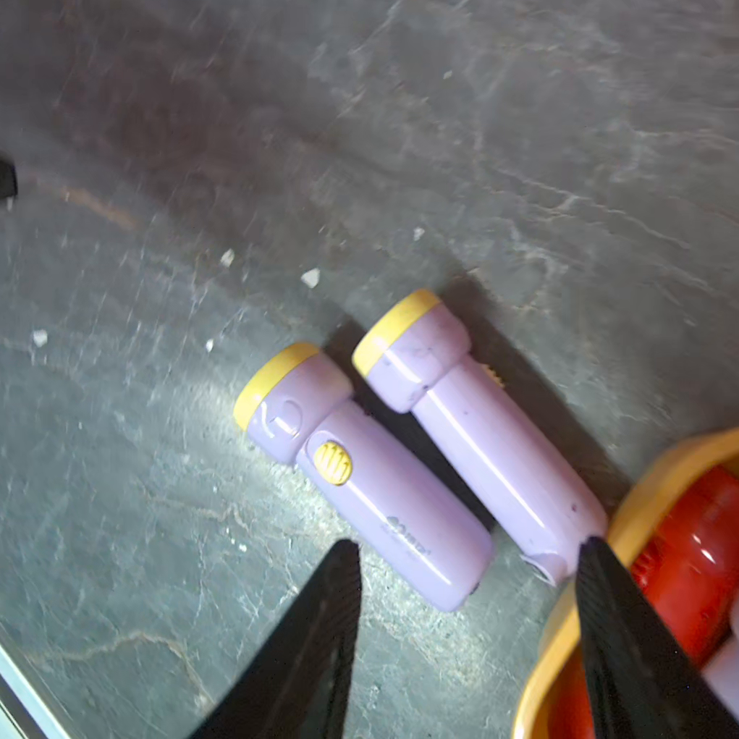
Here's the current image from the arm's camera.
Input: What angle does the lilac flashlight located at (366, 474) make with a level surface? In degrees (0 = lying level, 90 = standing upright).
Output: 3 degrees
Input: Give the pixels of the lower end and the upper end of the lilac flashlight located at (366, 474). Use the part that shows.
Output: (476, 586) and (262, 367)
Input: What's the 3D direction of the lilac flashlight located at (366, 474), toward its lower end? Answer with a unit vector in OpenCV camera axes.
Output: (0.72, 0.67, -0.17)
